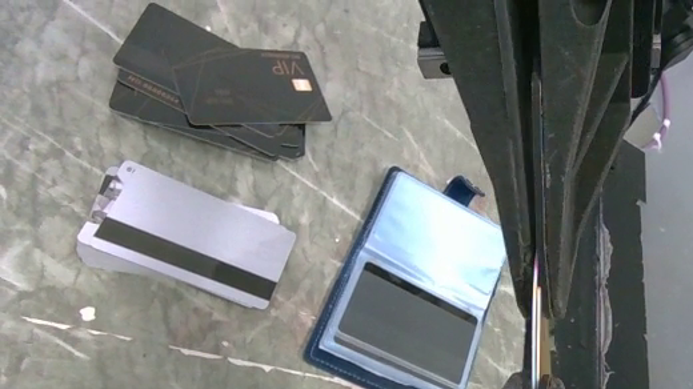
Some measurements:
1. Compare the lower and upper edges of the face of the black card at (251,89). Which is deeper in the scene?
Upper
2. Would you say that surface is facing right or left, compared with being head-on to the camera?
Right
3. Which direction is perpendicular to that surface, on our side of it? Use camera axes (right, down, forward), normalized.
[0.32, -0.48, -0.82]
